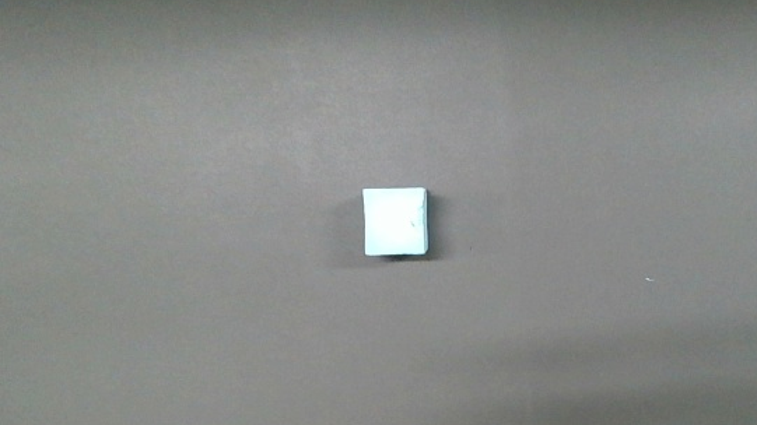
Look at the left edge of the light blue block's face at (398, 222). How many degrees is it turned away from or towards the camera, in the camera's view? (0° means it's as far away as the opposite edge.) 6 degrees away.
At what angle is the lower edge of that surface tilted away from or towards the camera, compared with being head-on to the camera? 1 degree towards.
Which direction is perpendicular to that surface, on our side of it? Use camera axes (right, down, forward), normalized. x=-0.14, y=-0.03, z=-0.99
